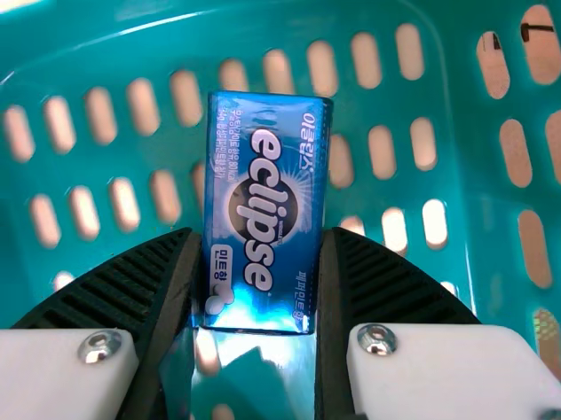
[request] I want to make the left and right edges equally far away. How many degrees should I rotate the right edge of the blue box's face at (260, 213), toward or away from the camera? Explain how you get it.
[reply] Normal (right, down, forward): (-0.02, 0.13, -0.99)
Result: Turn it away from the camera by 4 deg.
